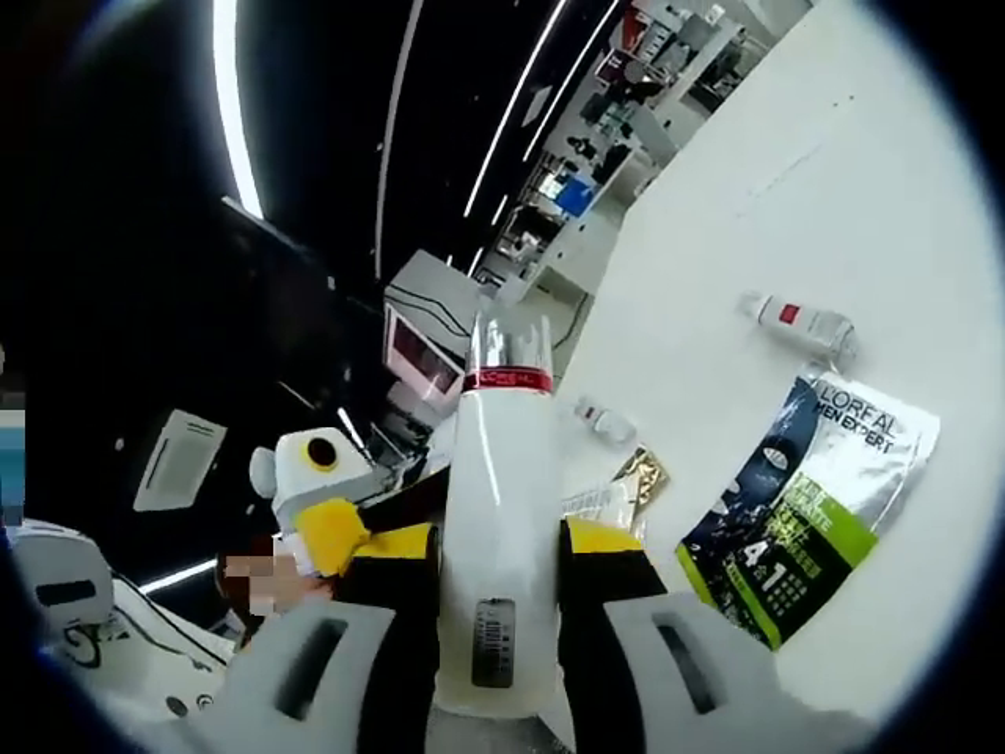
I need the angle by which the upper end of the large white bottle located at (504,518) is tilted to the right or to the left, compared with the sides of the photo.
To the right by 2°.
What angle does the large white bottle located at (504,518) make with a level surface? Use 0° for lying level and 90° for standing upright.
21°.
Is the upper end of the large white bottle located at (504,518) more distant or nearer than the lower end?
More distant.
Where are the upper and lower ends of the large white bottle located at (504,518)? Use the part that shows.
(508,311) and (497,717)
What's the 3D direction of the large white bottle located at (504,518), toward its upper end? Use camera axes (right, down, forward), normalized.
x=0.02, y=-0.85, z=0.53
